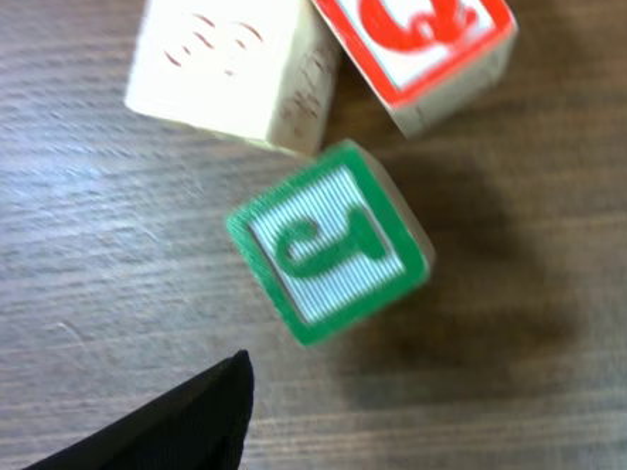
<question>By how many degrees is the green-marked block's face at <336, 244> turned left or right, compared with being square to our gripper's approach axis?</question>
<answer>Left by 3 degrees</answer>
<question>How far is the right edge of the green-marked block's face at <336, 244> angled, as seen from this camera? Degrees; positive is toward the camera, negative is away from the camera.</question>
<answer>17</answer>
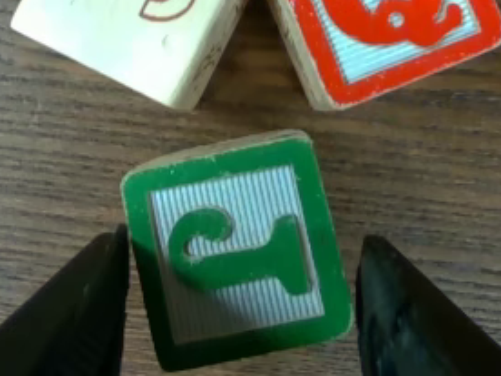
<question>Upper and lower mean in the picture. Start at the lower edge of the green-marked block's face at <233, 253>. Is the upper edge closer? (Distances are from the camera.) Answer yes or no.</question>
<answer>Yes</answer>
